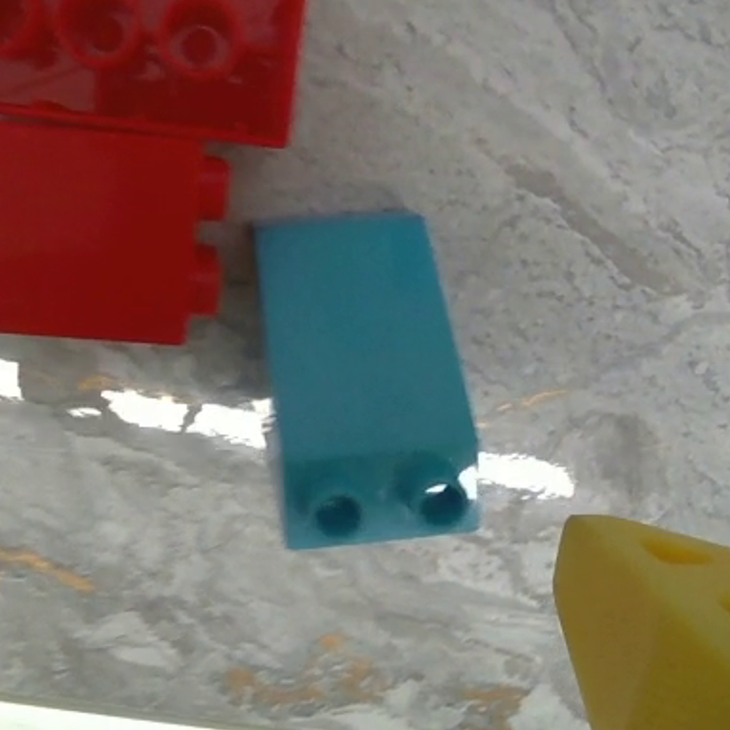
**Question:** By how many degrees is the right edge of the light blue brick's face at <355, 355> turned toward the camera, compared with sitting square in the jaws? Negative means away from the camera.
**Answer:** -3

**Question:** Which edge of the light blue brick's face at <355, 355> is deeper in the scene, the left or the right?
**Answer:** right

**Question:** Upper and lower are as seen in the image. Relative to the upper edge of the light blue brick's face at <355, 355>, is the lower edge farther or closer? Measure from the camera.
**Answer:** closer

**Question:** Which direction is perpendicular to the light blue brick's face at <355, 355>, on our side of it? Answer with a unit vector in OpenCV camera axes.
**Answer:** (0.15, -0.47, -0.87)

